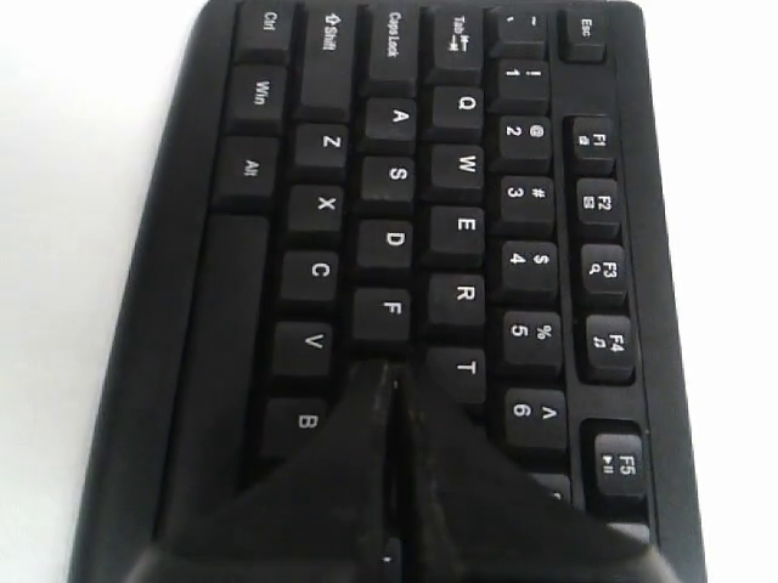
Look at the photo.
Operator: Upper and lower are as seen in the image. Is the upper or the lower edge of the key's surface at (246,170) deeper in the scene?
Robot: The upper edge.
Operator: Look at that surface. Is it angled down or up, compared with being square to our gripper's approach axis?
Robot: Up.
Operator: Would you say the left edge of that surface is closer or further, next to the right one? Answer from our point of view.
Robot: Further.
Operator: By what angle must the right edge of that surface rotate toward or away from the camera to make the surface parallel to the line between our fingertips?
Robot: Turn it away from the camera by 6 degrees.
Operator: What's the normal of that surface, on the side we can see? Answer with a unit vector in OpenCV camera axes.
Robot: [-0.08, -0.29, -0.95]
